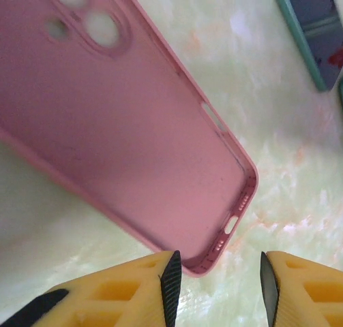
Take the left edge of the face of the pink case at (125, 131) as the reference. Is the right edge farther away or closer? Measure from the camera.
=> Farther away
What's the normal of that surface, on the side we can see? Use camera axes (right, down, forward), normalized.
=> [0.53, 0.01, -0.85]
